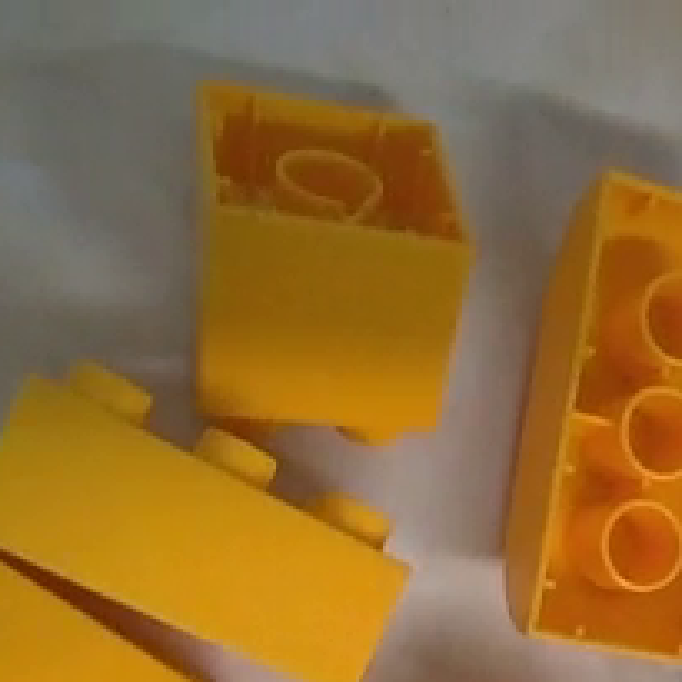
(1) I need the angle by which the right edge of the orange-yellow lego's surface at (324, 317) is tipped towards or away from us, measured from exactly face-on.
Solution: 5 degrees away
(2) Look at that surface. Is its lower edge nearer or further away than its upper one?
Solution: further away
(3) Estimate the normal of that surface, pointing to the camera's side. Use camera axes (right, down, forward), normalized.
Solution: [0.08, 0.52, -0.85]
